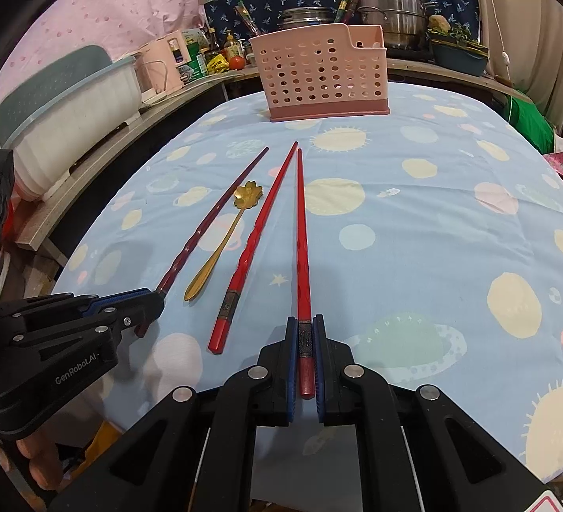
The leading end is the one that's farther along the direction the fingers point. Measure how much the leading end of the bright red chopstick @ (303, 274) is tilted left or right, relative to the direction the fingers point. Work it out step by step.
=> Ends: upper (299, 149); lower (307, 399)
Axis, lower to upper (right, down, forward): x=0.03, y=-0.73, z=0.68
Fingers: x=0.09, y=-0.22, z=0.97
Result: Left by 2 degrees
